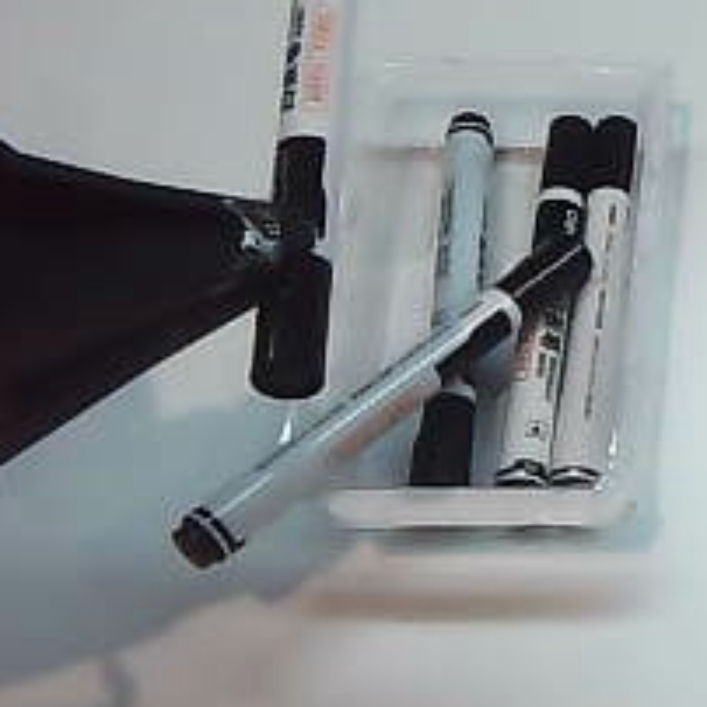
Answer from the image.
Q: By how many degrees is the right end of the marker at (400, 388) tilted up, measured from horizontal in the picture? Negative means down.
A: 39
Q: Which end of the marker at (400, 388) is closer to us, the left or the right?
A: left
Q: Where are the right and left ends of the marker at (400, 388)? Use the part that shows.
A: (596, 232) and (186, 558)
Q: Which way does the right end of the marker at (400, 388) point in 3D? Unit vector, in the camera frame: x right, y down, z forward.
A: x=0.73, y=-0.60, z=0.34
